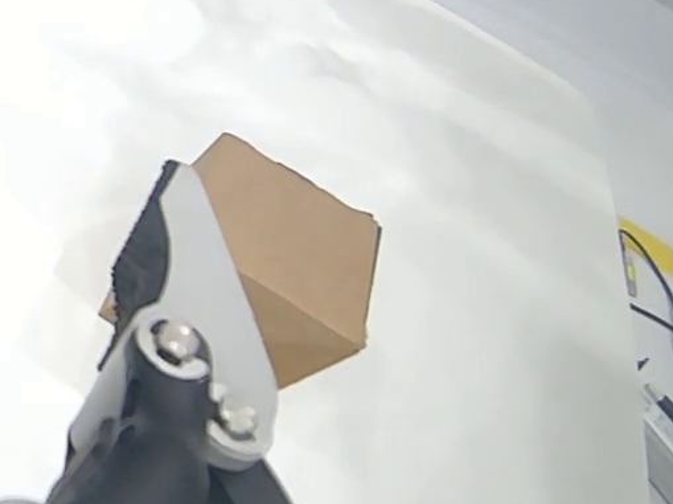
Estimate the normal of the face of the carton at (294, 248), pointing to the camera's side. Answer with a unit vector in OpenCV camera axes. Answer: x=0.61, y=-0.49, z=-0.62
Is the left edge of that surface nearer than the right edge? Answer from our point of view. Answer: yes
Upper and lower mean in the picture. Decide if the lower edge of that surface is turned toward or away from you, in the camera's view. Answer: toward
